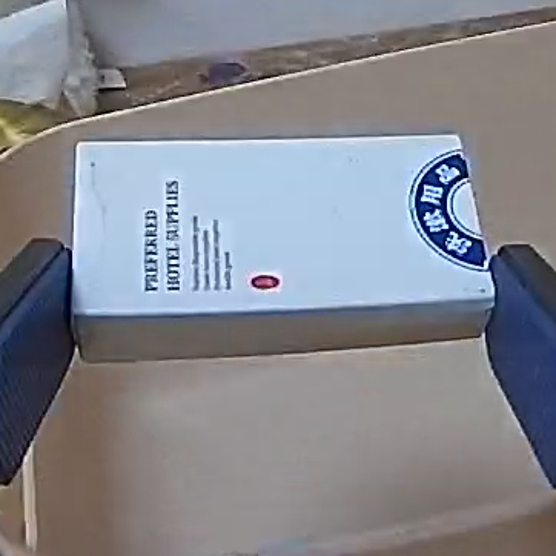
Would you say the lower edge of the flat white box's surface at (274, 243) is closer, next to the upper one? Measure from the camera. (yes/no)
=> yes
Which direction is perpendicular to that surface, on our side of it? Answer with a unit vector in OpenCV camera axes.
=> [-0.01, -0.57, -0.82]
